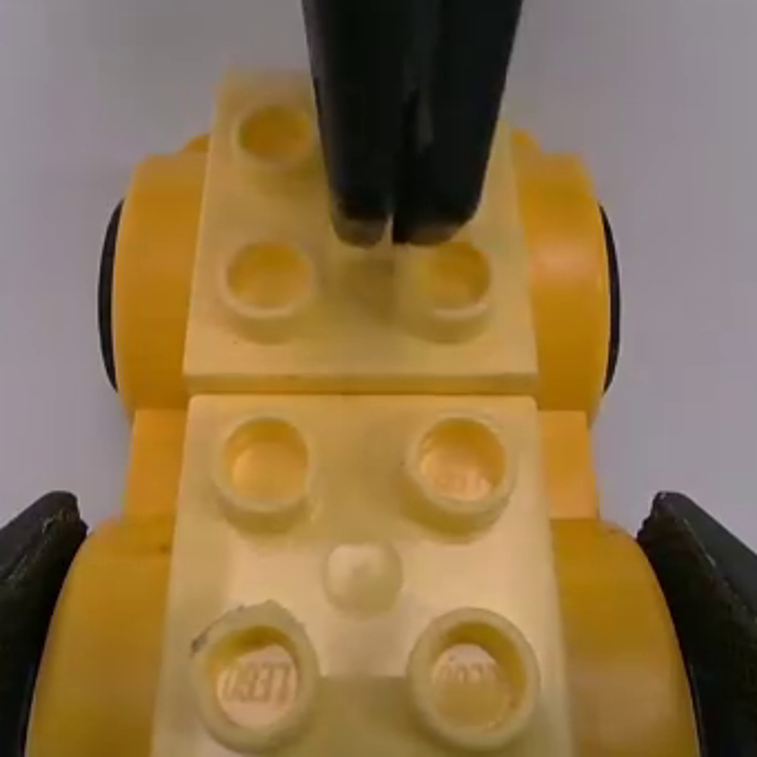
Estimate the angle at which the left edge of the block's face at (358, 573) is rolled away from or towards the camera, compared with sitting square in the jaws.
0°
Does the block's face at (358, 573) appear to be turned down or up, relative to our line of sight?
up
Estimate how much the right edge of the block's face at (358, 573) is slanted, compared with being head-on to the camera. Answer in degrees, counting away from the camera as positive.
1
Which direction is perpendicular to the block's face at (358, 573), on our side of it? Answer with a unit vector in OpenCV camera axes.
(0.03, -0.43, -0.90)
